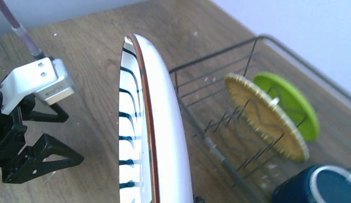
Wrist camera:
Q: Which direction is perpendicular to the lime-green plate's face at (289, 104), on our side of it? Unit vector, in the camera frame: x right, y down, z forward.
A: x=-0.77, y=0.61, z=-0.20
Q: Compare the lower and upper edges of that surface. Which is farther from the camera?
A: The lower edge.
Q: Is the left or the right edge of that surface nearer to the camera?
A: The right edge.
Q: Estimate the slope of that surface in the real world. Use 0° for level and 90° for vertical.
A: 72 degrees.
